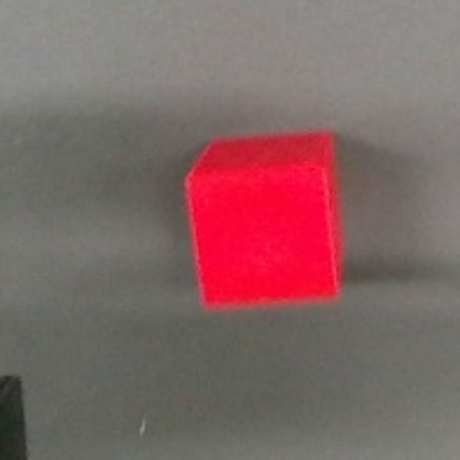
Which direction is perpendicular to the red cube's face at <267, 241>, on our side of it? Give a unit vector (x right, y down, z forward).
(-0.11, 0.34, -0.93)
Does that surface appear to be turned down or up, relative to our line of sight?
Down
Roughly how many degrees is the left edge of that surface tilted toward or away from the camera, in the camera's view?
Away from the camera by 5°
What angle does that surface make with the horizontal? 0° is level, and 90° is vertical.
1°
